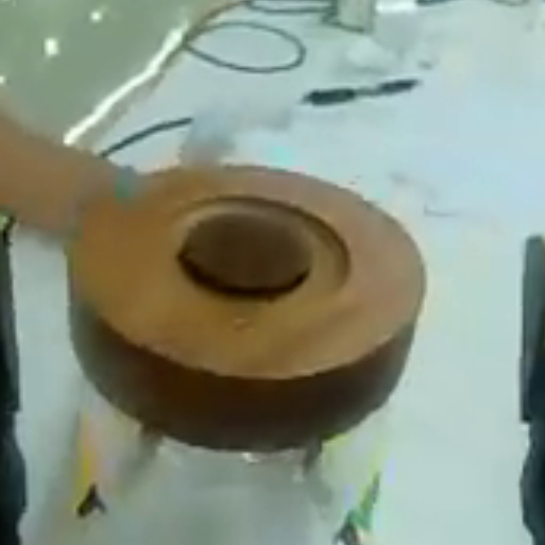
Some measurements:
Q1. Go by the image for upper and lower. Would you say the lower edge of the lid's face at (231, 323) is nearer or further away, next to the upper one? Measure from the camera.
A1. nearer

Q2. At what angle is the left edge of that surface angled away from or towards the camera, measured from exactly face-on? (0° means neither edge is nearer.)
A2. towards by 5°

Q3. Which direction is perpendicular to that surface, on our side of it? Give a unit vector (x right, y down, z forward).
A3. (0.10, -0.74, -0.67)

